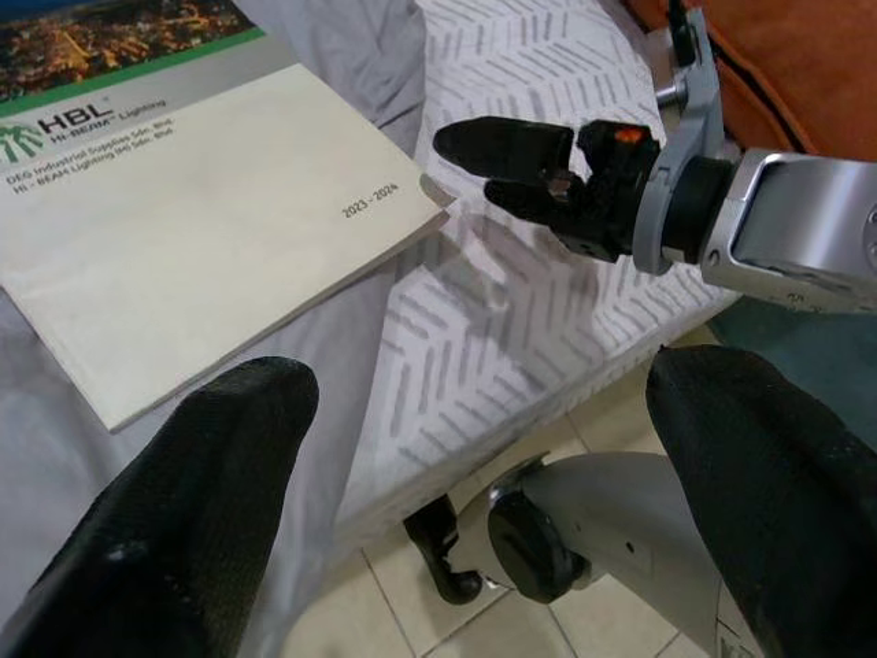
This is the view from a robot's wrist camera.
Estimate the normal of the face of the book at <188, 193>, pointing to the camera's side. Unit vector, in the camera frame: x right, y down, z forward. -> x=0.25, y=-0.45, z=-0.86
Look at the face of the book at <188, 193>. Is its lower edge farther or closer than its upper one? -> closer
